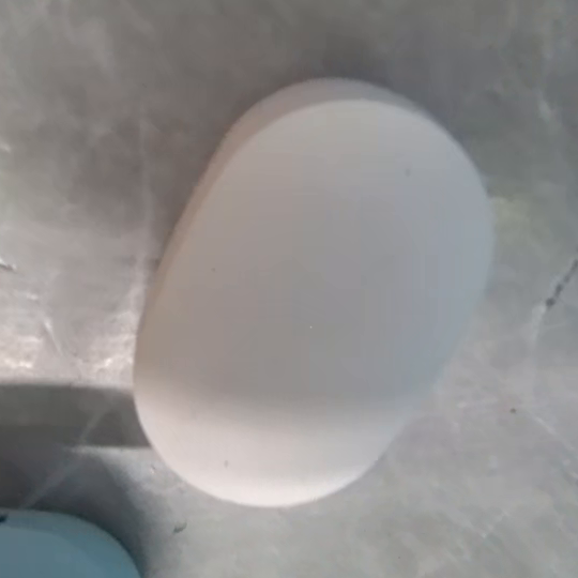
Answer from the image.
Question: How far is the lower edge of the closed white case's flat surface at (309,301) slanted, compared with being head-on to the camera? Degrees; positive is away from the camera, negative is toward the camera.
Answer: 25

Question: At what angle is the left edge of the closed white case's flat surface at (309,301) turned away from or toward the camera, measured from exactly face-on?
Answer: Toward by 6°

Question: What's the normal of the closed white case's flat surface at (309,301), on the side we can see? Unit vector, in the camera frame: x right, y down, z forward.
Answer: x=0.07, y=0.40, z=-0.91

